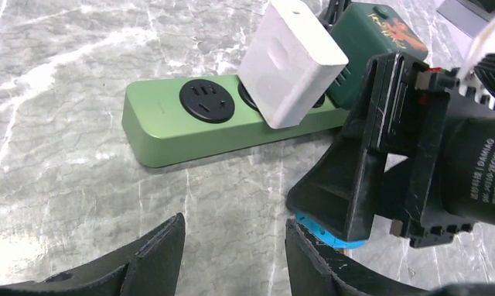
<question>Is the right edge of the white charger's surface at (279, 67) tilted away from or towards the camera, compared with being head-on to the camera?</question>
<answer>towards</answer>
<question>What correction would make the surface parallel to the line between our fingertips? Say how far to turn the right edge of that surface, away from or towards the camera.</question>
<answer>turn it 52 degrees away from the camera</answer>
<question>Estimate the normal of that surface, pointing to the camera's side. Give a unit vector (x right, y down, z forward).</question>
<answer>[-0.80, 0.19, -0.57]</answer>
